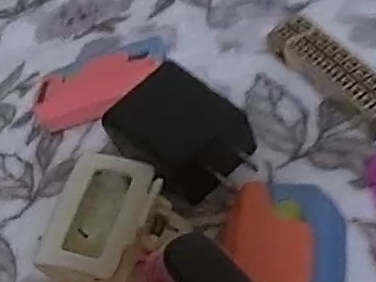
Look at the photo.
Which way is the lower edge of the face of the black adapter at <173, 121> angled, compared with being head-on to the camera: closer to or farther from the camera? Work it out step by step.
Normal (right, down, forward): [-0.27, -0.58, -0.76]
Result: closer to the camera
